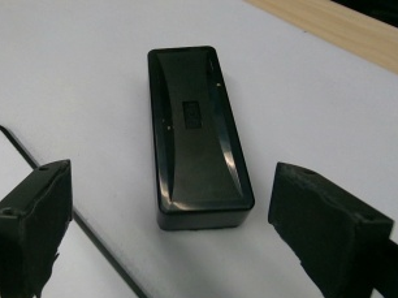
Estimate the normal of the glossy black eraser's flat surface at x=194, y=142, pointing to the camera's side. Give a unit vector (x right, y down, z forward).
[0.11, -0.52, -0.84]

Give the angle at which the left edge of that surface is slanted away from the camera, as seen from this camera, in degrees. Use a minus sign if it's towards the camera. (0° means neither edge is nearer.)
-7

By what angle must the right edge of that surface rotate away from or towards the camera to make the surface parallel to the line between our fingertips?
Turn it 4 degrees away from the camera

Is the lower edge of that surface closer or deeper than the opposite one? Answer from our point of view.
Closer

